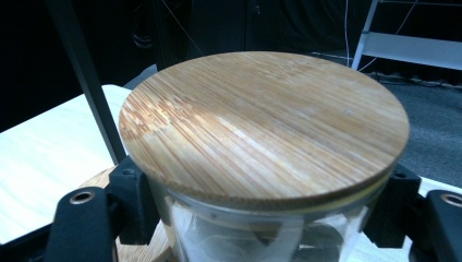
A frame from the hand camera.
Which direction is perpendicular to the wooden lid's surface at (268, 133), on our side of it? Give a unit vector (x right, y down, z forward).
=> x=-0.04, y=-0.78, z=-0.62
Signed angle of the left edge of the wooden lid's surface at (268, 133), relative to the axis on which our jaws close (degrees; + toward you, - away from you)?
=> -3
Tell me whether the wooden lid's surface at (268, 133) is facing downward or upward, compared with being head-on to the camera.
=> Up
